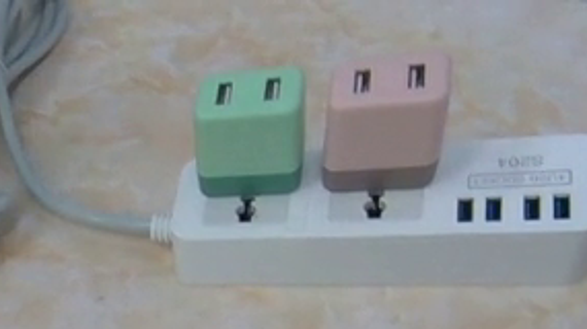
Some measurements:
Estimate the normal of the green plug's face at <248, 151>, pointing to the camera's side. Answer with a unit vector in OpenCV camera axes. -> [-0.05, 0.69, -0.72]
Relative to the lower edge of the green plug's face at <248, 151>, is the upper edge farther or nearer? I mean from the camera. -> nearer
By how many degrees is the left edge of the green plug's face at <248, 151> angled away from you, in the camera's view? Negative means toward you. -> 6
